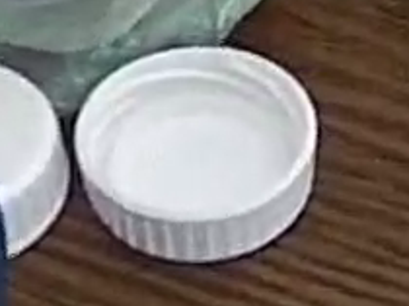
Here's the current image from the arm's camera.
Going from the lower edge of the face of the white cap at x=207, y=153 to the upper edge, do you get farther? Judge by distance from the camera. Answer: yes
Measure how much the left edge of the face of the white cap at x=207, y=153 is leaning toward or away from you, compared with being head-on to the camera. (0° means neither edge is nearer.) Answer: 4 degrees away from me
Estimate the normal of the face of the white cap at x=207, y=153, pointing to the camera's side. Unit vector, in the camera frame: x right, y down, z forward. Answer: (-0.06, -0.65, -0.76)
